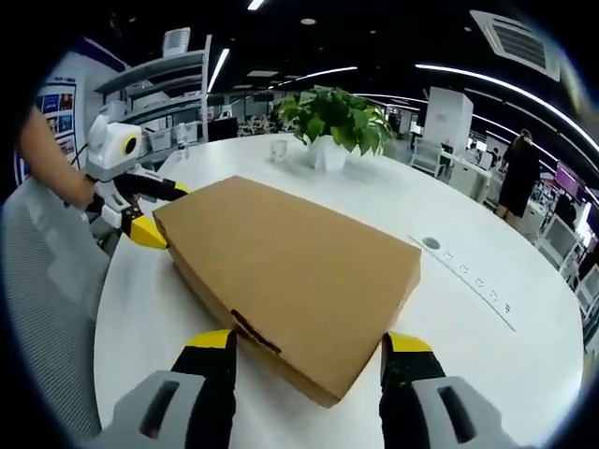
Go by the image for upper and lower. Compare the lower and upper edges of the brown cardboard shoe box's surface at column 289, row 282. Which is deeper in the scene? Upper
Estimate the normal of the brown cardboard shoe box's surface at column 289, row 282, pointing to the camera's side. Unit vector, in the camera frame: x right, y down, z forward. [0.01, -0.83, -0.55]
